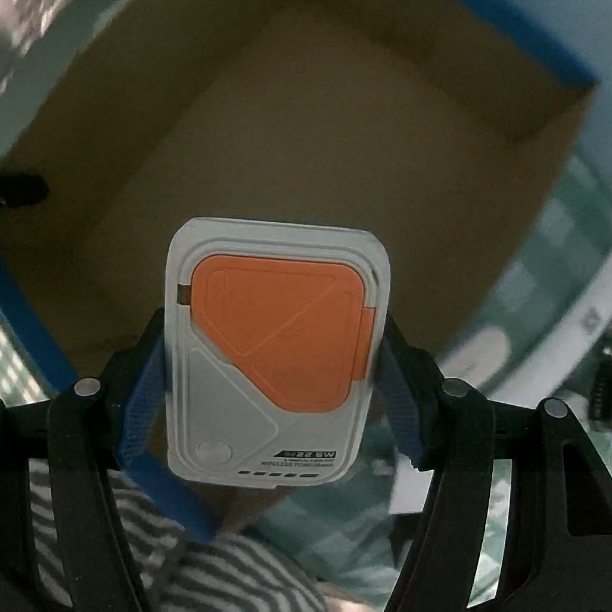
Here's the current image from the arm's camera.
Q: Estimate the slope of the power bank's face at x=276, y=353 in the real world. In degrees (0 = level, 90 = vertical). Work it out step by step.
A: Normal (right, down, forward): (0.10, 0.25, -0.96)
Up: (-0.08, 0.13, -0.99)
Result: 12 degrees.
